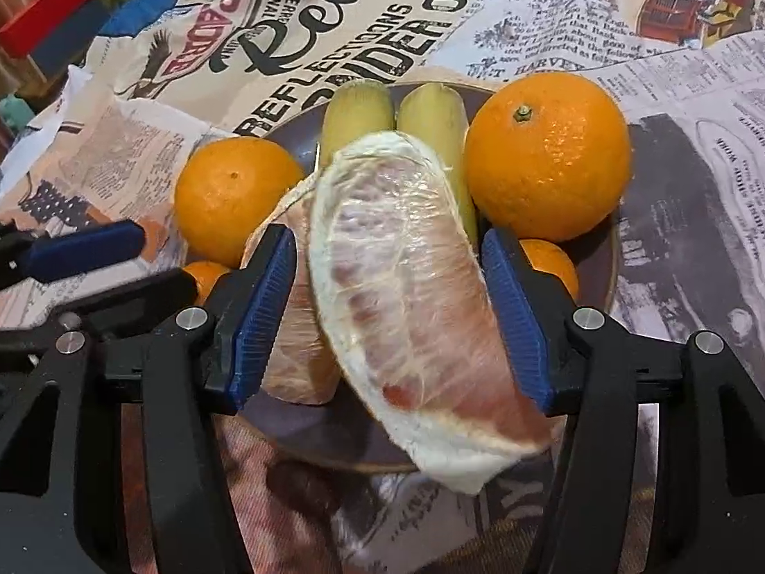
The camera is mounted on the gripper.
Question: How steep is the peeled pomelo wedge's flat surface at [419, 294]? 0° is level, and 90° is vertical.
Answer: 25 degrees

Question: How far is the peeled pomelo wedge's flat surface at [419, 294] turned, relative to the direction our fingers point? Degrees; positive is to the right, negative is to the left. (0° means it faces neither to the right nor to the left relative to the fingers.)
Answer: 9

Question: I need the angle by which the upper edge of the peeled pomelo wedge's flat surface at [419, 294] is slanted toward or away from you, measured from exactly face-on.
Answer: Away by 7 degrees

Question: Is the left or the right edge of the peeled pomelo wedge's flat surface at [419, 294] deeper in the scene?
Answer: Right

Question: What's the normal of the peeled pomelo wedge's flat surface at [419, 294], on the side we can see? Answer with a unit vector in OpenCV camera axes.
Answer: (0.11, -0.14, -0.98)

